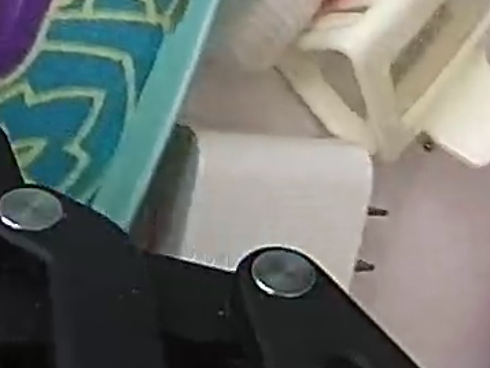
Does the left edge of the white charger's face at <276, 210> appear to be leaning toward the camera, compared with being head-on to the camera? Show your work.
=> Normal (right, down, forward): [0.51, 0.15, -0.85]
Result: Yes.
